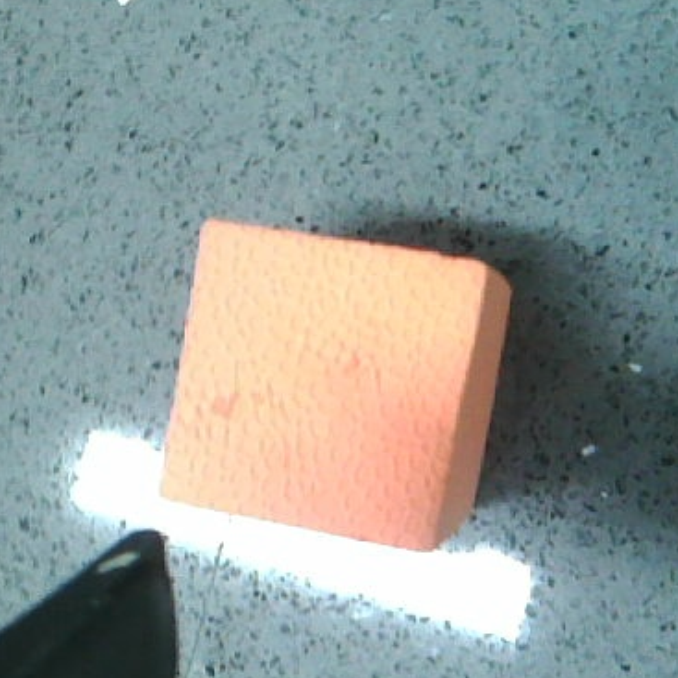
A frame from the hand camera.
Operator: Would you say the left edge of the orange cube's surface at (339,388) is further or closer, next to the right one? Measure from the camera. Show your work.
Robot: Normal (right, down, forward): (-0.27, -0.05, -0.96)
Result: Further
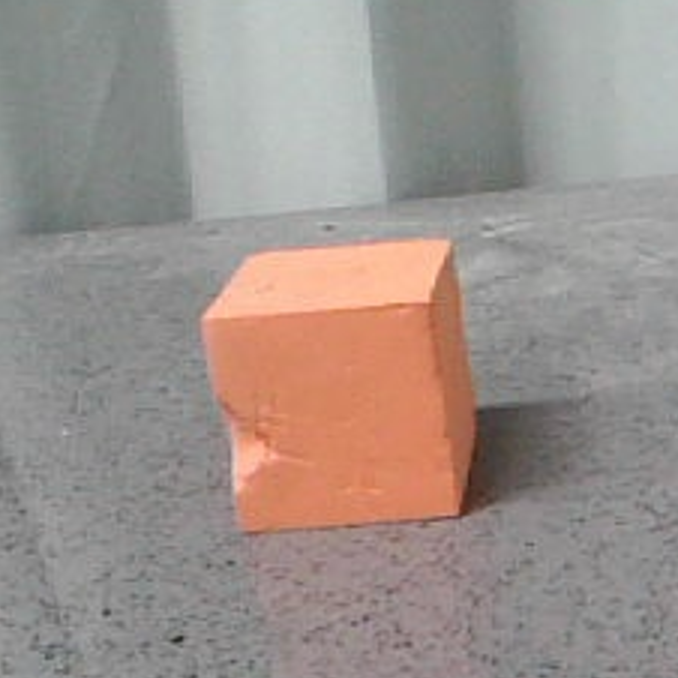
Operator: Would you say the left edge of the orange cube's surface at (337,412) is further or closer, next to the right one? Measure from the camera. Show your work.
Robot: Normal (right, down, forward): (-0.15, 0.36, -0.92)
Result: Further
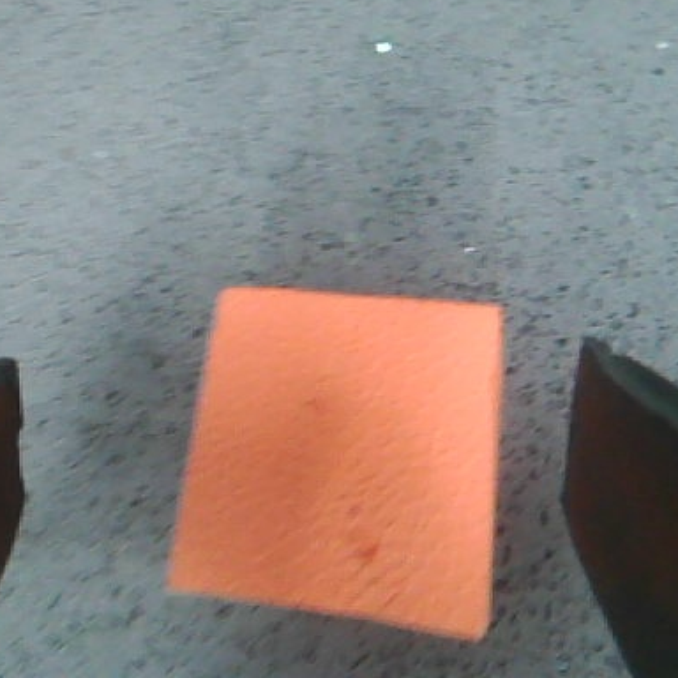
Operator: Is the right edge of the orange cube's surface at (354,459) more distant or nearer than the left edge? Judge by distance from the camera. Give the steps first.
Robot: Normal (right, down, forward): (-0.18, -0.27, -0.95)
Result: Nearer
